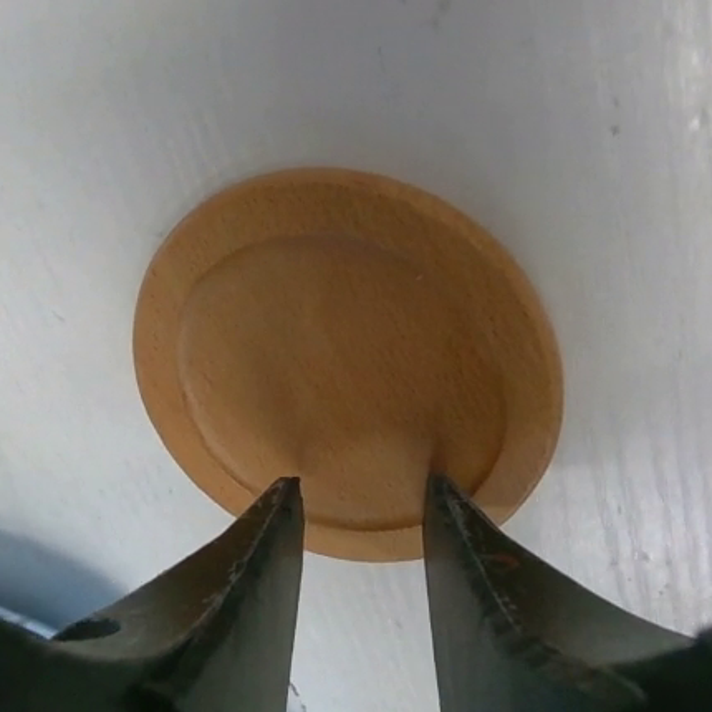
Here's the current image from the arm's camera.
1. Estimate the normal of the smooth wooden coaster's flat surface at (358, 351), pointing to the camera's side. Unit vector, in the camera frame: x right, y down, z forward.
[-0.27, 0.45, -0.85]
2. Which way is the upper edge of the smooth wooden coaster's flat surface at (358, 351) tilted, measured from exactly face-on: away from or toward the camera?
Toward
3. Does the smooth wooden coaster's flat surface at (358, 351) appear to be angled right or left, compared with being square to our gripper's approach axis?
Left
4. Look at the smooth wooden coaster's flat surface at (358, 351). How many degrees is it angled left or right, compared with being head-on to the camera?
17° left
